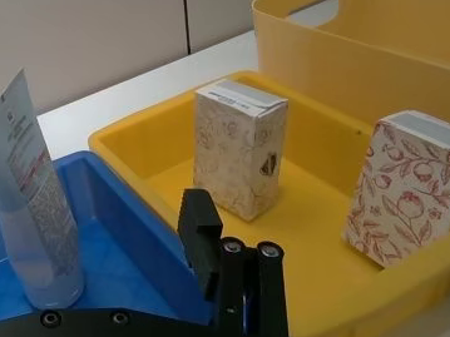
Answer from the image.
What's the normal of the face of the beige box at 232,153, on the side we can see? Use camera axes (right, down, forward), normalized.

[-0.68, 0.40, -0.61]

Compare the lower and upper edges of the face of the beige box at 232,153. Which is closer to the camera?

The upper edge.

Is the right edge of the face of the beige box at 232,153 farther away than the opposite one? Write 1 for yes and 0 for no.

0

